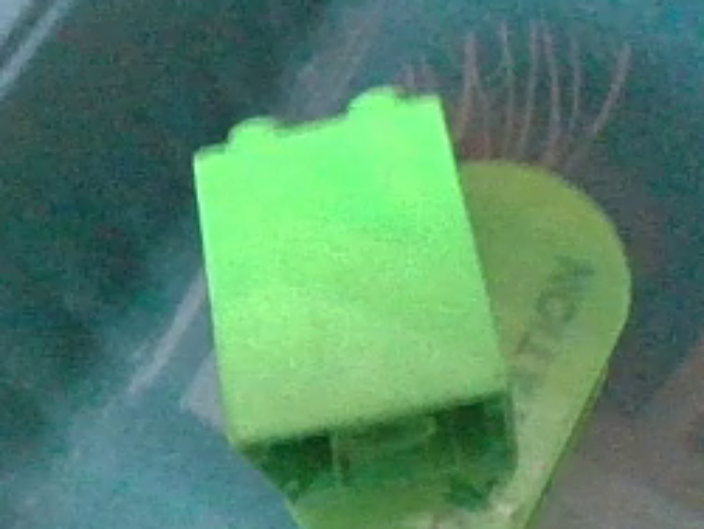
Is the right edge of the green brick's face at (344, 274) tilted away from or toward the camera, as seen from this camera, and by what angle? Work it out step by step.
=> Normal (right, down, forward): (-0.11, -0.34, -0.93)
Result: Toward by 7°
